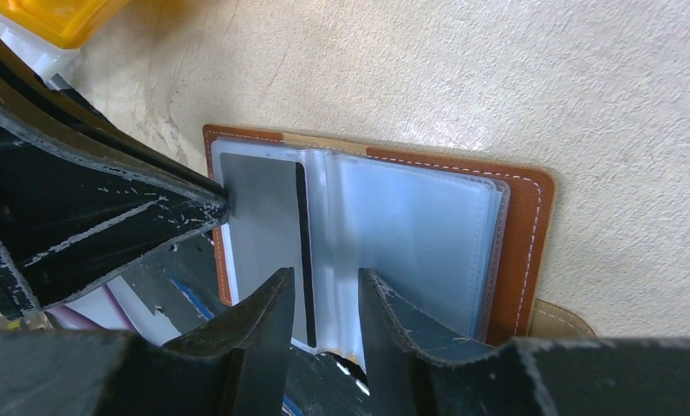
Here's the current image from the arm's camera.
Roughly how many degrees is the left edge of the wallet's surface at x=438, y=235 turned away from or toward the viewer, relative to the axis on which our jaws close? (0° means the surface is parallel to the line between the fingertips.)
Away from the viewer by 34°.

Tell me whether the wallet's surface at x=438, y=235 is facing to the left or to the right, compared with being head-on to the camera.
To the left.

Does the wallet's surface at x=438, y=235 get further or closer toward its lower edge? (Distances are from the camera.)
Further.

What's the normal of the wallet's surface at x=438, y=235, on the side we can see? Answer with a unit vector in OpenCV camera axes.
(-0.53, 0.27, -0.80)

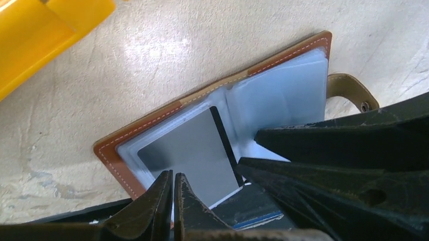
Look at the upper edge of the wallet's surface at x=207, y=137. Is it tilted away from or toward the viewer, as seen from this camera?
Toward the viewer.

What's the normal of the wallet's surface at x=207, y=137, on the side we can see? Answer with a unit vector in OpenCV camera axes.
(0.44, 0.46, -0.77)

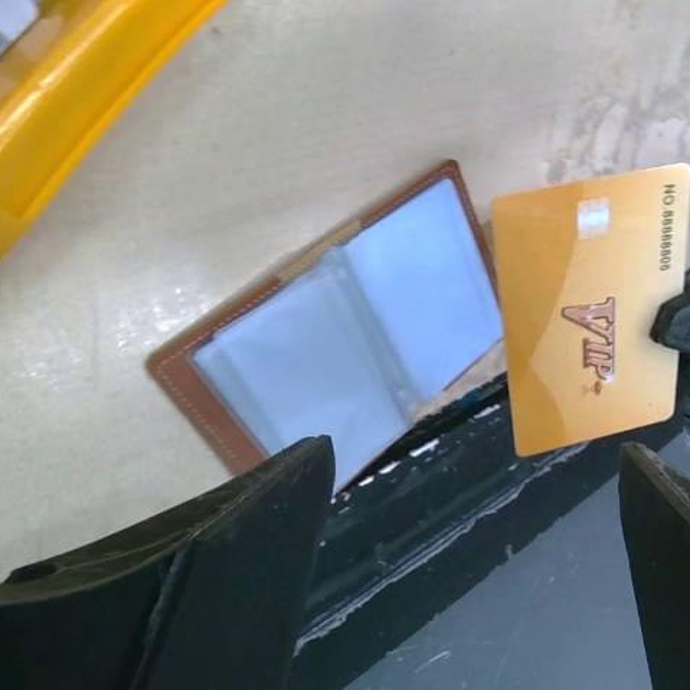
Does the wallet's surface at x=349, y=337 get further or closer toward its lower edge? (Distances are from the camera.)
Further.

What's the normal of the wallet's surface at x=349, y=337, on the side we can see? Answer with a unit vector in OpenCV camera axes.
(0.51, 0.23, -0.83)

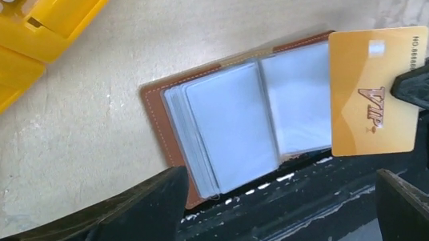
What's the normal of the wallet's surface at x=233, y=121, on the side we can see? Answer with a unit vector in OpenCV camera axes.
(0.28, 0.33, -0.90)

